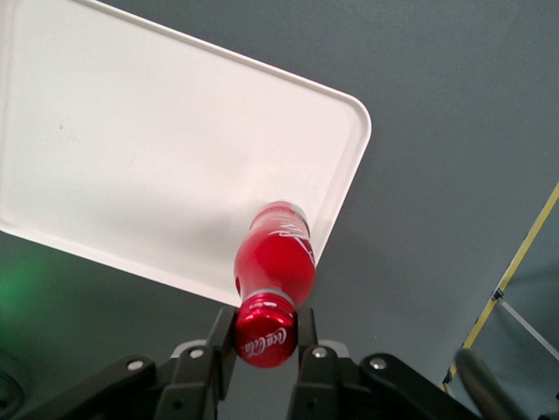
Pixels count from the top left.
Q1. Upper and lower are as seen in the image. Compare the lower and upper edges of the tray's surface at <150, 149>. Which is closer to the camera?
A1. The upper edge.

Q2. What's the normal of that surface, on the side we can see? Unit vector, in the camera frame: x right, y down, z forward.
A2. x=-0.04, y=0.30, z=-0.95

